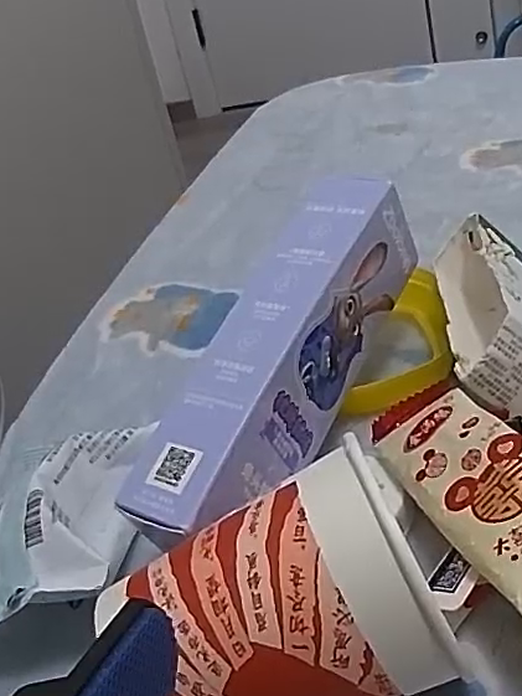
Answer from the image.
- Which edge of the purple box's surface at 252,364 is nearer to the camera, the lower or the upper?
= Lower.
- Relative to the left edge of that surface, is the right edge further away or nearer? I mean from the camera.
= Nearer.
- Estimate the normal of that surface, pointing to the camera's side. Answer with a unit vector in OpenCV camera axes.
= x=-0.37, y=-0.63, z=-0.69
